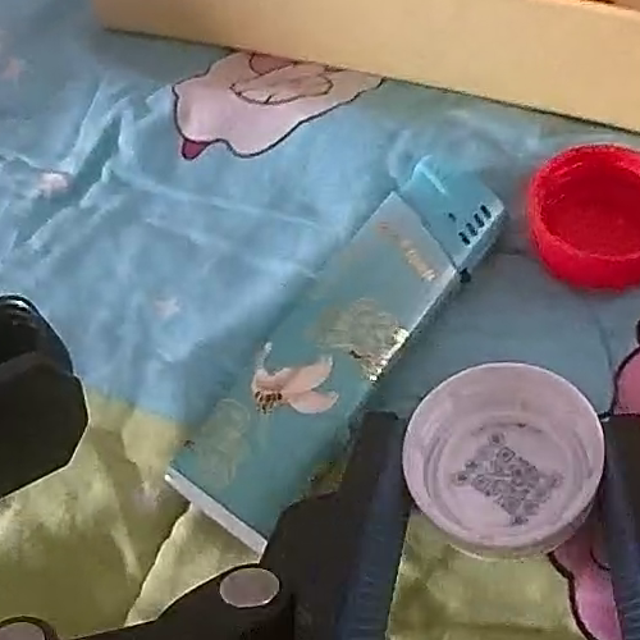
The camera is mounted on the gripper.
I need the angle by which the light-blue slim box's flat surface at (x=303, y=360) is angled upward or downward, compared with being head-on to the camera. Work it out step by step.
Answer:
Normal (right, down, forward): (-0.22, -0.54, -0.81)
Result: Up by 31 deg.
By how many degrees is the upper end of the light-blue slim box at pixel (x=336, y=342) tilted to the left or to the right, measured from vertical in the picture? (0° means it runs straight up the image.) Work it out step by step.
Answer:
Ends: upper (x=466, y=168); lower (x=209, y=518)
Result: Right by 36 deg.
